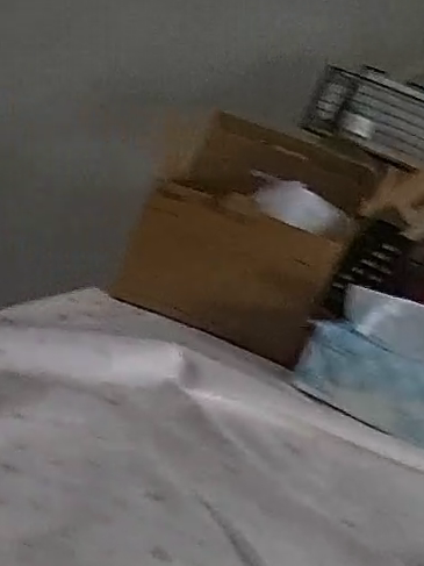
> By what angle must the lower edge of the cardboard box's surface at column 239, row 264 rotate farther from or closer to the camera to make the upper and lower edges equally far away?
Turn it closer to the camera by 4 degrees.
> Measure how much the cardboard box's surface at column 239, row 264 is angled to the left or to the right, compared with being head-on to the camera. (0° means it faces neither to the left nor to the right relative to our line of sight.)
Left by 11 degrees.
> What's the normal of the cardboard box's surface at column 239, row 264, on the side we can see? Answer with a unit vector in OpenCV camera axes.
x=-0.22, y=0.10, z=-0.97
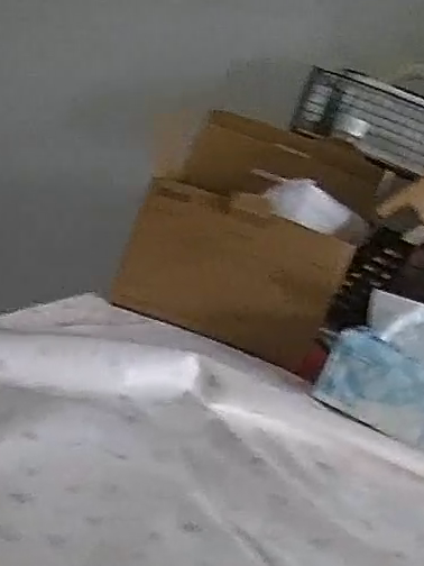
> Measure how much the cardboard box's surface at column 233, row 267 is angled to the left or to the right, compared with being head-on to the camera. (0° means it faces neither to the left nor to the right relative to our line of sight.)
Left by 9 degrees.
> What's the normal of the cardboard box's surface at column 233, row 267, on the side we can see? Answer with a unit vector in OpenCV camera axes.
x=-0.18, y=0.09, z=-0.98
